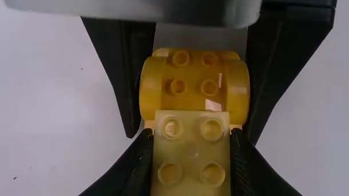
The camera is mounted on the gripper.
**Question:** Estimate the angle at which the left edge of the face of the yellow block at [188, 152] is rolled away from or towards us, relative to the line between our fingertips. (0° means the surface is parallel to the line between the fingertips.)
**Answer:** 1 degree away from us

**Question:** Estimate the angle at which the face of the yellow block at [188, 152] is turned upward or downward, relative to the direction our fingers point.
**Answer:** 45 degrees upward

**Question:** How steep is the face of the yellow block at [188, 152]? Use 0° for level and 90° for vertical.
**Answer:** 4 degrees

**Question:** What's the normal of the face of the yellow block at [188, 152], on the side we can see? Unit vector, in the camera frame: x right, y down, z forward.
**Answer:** (-0.08, -0.16, -0.98)

